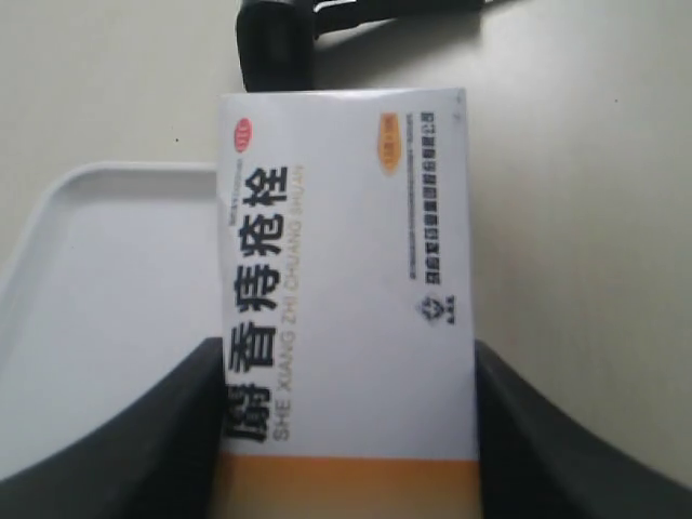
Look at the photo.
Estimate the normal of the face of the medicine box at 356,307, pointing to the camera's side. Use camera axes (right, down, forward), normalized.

x=-0.11, y=-0.24, z=-0.96

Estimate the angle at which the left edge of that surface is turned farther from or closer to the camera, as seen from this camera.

Farther by 5°

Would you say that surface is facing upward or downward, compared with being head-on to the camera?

Up

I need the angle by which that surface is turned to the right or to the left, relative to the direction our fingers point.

Left by 8°

